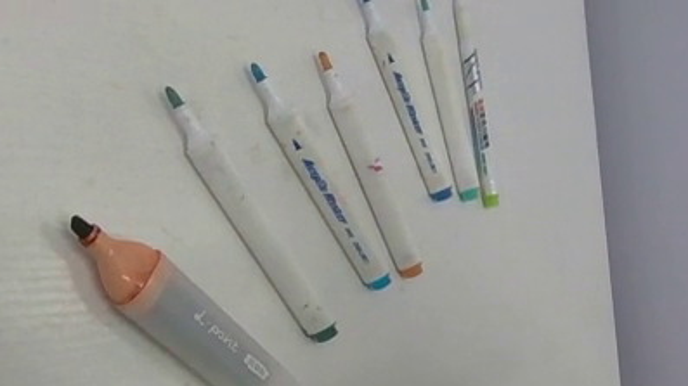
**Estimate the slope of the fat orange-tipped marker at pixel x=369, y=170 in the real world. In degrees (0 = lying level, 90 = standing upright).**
1°

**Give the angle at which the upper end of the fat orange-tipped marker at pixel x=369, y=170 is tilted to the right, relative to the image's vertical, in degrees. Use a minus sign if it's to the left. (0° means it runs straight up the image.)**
-23

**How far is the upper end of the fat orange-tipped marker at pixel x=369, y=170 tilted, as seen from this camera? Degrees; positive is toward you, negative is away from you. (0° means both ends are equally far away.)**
12

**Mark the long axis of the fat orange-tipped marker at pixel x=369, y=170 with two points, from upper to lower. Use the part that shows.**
x=319, y=52 and x=414, y=276

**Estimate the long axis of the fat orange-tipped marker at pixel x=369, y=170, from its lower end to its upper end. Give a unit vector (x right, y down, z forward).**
(-0.40, -0.89, -0.21)

